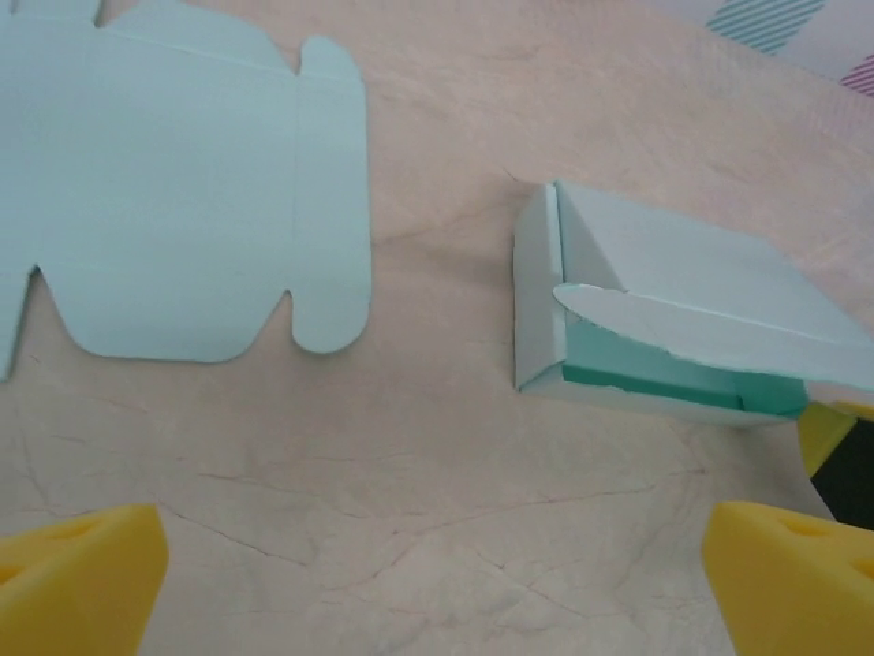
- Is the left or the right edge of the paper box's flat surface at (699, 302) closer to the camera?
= The left edge.
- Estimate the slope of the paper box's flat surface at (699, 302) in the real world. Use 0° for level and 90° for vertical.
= 24 degrees.
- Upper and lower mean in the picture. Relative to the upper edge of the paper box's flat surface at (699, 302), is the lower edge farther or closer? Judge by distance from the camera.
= Closer.
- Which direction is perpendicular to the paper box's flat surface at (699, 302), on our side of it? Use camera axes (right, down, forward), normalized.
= (0.28, -0.75, -0.60)
